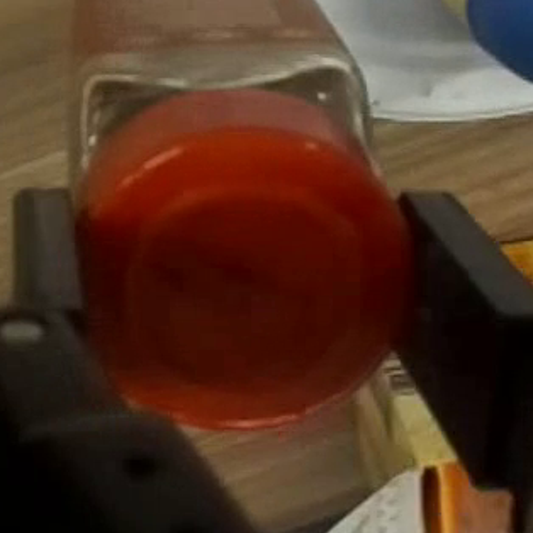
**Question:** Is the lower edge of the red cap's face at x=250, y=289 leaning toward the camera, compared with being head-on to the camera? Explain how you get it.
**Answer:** Normal (right, down, forward): (0.16, 0.41, -0.90)
Result: No

